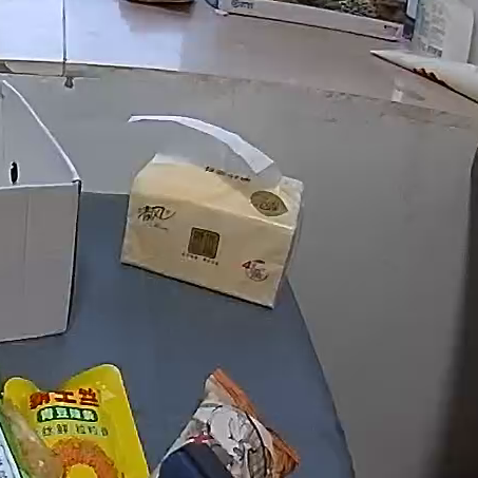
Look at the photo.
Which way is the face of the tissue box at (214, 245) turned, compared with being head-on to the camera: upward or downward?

Down

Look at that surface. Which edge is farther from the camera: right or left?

Left

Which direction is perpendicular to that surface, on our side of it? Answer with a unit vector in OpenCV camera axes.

[-0.16, 0.45, -0.88]

